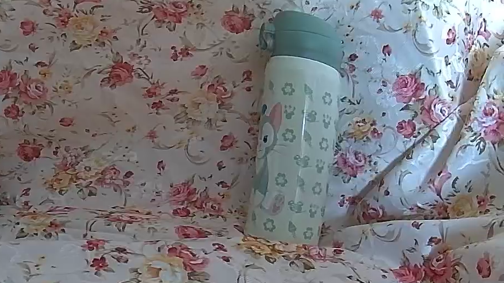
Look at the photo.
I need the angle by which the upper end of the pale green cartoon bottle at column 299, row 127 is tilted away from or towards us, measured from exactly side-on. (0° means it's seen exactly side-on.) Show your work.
Ends: upper column 302, row 11; lower column 284, row 244
Axis, lower to upper (right, down, forward): x=0.12, y=-0.99, z=0.05
Result: Away by 6°.

